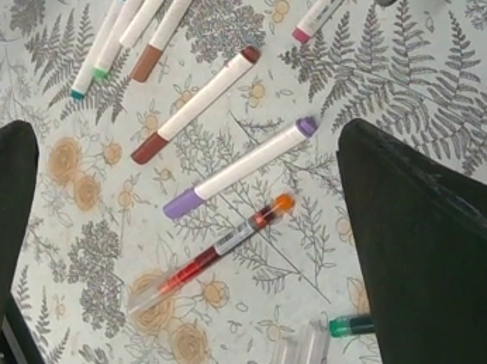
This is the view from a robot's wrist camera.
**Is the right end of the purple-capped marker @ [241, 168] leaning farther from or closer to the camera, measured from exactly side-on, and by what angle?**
Closer to the camera by 27 deg

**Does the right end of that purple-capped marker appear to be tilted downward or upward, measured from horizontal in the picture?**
Upward

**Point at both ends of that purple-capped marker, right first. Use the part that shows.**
[317, 121] and [165, 214]

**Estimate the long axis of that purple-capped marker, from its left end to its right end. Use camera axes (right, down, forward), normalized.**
(0.77, -0.46, -0.45)

